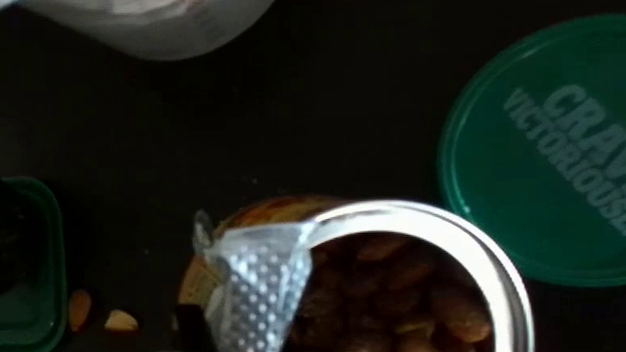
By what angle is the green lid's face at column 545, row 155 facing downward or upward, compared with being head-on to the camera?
9 degrees upward
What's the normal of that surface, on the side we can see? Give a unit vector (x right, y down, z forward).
(-0.11, -0.14, -0.98)
